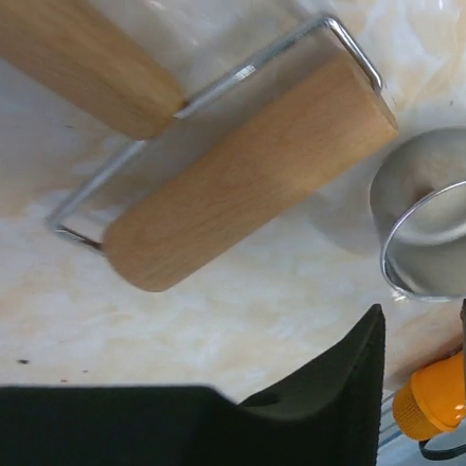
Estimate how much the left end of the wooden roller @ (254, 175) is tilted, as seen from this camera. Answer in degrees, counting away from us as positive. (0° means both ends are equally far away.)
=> 25
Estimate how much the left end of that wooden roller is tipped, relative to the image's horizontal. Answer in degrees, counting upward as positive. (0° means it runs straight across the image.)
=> -36
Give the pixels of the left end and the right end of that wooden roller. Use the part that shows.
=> (120, 273) and (374, 88)
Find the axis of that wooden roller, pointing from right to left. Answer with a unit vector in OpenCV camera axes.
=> x=-0.70, y=0.53, z=0.48
